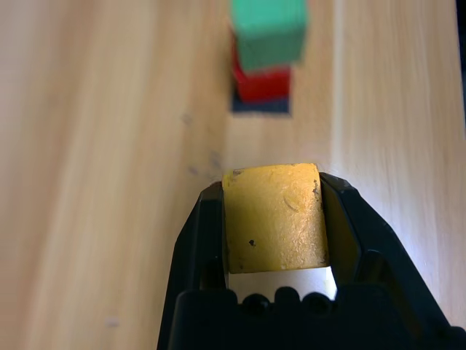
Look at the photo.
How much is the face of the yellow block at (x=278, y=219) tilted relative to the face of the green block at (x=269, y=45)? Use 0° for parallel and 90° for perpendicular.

86 degrees

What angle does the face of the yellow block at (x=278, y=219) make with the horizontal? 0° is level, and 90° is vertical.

1 degree

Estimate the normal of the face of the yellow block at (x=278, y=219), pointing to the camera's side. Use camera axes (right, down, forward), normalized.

[-0.13, -0.20, -0.97]

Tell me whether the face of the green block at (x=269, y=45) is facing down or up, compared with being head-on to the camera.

down

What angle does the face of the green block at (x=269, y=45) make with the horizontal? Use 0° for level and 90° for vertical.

87 degrees

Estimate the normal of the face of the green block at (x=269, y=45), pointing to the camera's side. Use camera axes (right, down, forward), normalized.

[0.07, 0.96, -0.28]

